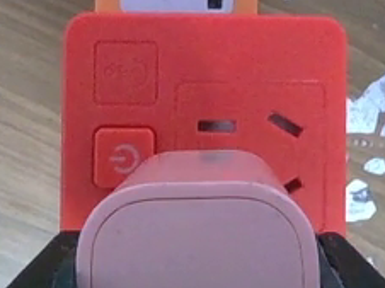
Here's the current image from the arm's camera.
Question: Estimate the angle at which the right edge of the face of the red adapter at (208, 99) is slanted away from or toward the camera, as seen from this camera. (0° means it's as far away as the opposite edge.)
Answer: 5° away from the camera

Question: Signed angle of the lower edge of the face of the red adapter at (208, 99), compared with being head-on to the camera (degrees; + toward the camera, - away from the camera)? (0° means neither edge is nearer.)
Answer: -2

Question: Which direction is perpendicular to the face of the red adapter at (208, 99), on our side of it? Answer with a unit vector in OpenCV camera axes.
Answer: [0.06, 0.09, -0.99]

